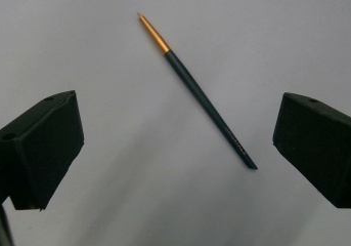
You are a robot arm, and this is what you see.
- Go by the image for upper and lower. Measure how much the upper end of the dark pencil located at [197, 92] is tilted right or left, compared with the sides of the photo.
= 36° left
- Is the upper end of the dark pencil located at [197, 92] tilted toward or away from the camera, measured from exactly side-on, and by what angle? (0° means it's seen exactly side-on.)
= 6° away
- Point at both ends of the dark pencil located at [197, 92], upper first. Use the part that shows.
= [138, 13] and [254, 170]
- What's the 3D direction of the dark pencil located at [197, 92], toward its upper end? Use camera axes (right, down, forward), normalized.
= [-0.58, -0.81, 0.04]
